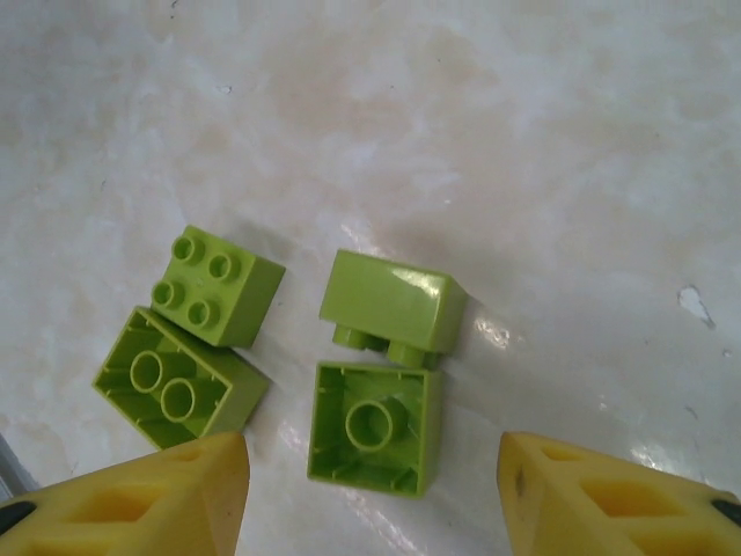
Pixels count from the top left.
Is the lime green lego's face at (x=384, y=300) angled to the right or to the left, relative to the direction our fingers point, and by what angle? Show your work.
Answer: Normal (right, down, forward): x=-0.32, y=-0.17, z=-0.93
Fingers: x=0.00, y=-0.43, z=0.91
Result: To the left by 22 degrees.
